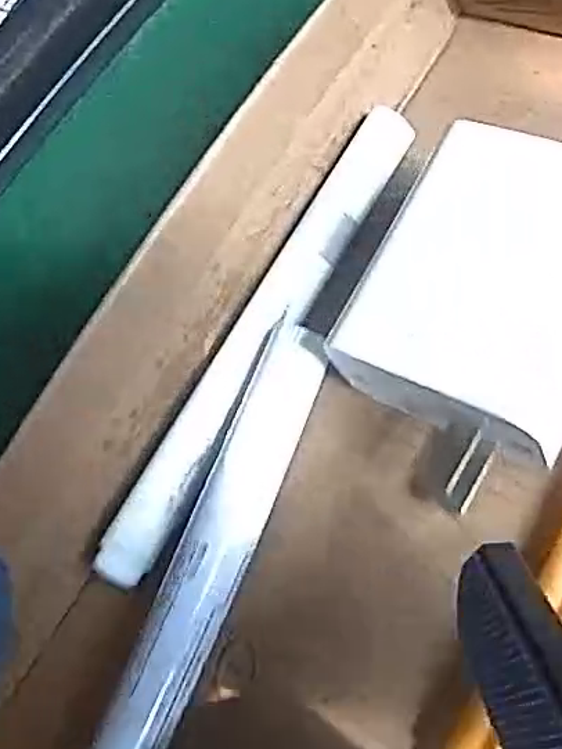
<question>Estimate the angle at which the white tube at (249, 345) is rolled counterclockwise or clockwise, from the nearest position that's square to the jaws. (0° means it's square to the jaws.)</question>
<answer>34 deg clockwise.</answer>
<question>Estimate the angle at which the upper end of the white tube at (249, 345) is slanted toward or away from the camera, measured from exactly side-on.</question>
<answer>8 deg away.</answer>
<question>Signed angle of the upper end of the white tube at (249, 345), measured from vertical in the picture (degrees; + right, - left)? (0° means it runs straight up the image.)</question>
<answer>32</answer>
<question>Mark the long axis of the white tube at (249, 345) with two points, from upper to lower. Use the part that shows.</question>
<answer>(395, 111) and (102, 579)</answer>
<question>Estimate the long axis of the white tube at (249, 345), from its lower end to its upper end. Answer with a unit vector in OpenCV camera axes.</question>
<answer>x=0.52, y=-0.85, z=0.12</answer>
